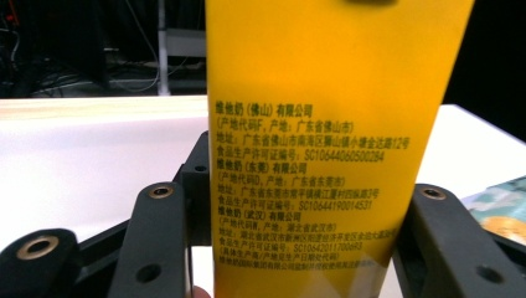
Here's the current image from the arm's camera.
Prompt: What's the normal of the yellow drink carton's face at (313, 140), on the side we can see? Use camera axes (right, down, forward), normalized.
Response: x=0.01, y=0.38, z=-0.93

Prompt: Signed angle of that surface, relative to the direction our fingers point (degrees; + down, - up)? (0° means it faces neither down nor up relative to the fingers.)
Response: 5

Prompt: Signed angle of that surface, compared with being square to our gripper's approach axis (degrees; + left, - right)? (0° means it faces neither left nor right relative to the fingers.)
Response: -1

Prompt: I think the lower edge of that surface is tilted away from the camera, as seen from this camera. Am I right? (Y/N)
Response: Y

